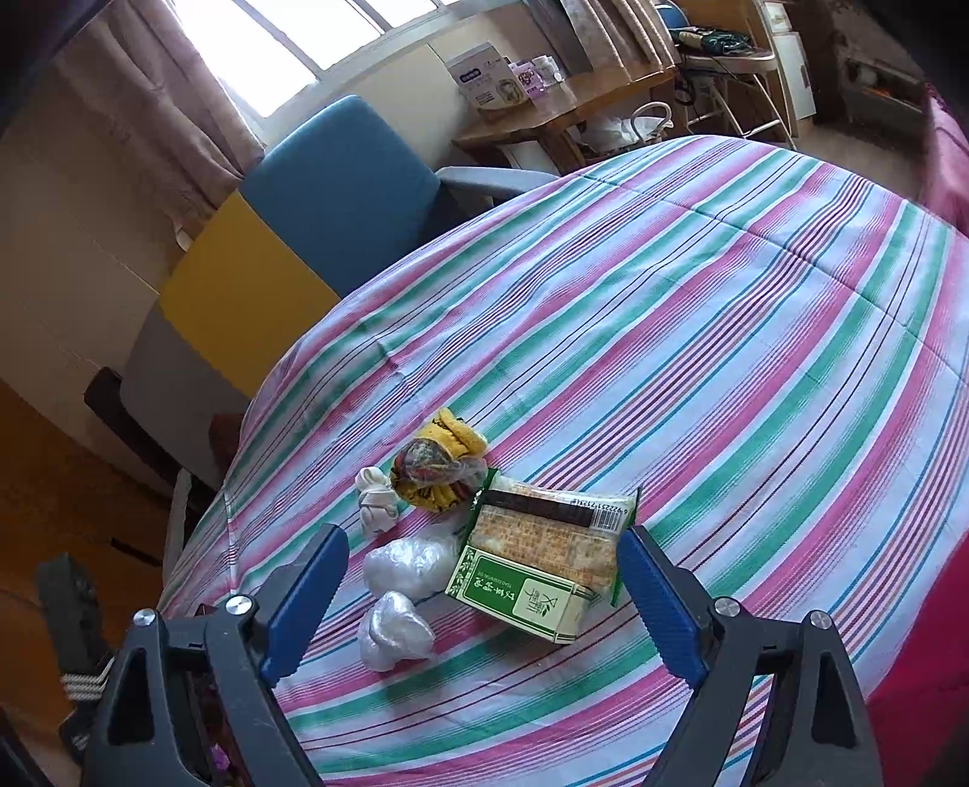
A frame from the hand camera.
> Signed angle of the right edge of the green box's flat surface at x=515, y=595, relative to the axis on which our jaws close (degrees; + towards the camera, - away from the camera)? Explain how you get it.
Normal (right, down, forward): x=-0.53, y=-0.57, z=-0.63
Line between the fingertips: x=1.00, y=0.00, z=0.01
Result: 32
